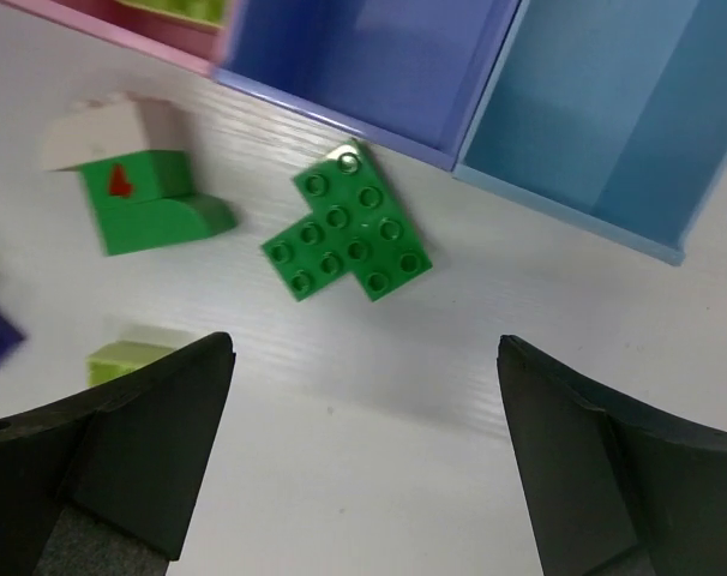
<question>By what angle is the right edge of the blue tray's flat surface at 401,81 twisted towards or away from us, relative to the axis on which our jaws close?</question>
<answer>towards us by 3 deg</answer>
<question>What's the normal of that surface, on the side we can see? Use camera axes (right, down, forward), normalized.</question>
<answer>(-0.10, 0.27, -0.96)</answer>
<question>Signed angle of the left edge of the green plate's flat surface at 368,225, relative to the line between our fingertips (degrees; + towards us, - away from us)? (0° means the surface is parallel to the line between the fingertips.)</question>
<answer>-3</answer>
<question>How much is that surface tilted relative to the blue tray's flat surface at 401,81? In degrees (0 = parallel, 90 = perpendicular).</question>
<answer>0 deg</answer>
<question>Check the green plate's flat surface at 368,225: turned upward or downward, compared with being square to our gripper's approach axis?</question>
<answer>upward</answer>
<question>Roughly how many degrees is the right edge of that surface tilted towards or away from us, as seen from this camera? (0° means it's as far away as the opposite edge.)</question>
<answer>towards us by 5 deg</answer>
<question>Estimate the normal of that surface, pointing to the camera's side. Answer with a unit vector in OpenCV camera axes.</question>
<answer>(-0.10, 0.27, -0.96)</answer>
